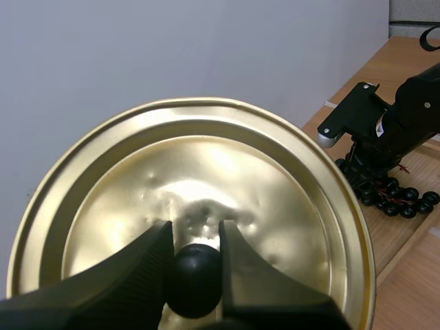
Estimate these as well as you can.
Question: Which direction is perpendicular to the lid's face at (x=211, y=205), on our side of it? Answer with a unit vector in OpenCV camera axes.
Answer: [-0.04, -0.14, -0.99]

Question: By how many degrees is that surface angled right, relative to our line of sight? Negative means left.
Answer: -4

